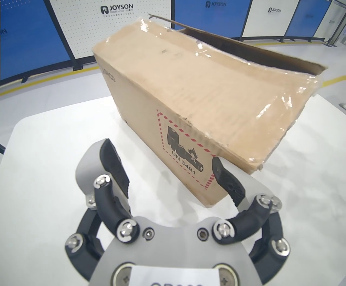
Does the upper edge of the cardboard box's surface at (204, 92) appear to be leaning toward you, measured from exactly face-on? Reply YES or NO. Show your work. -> Normal (right, down, forward): [-0.12, -0.44, -0.89]
Result: NO
